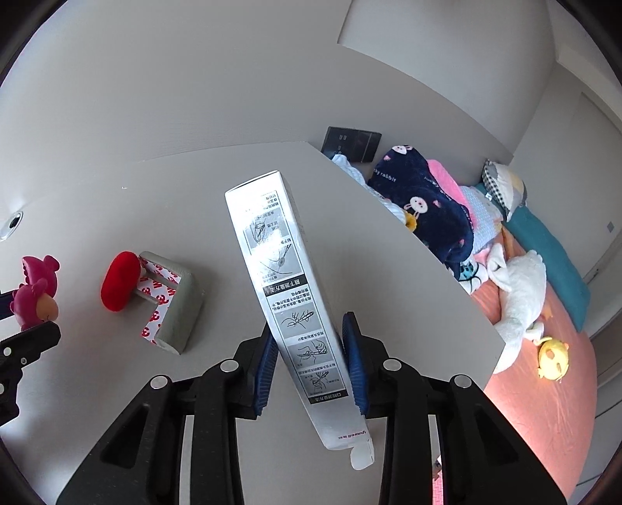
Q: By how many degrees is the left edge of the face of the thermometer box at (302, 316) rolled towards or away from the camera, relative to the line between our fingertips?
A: Away by 5°.
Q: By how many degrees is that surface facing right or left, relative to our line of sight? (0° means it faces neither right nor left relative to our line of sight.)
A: Left by 7°.
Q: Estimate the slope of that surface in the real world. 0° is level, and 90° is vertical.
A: 48°.
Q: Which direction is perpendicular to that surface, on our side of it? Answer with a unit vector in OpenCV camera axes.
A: [-0.08, 0.02, -1.00]
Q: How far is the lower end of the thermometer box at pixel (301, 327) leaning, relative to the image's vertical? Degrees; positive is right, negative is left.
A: 21
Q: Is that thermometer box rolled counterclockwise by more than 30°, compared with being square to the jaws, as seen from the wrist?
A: No.
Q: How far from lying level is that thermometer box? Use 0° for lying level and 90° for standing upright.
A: 33°.
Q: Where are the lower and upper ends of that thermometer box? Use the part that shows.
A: (361, 468) and (249, 179)
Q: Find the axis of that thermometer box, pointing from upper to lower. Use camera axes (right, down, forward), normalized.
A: [0.33, 0.94, -0.01]
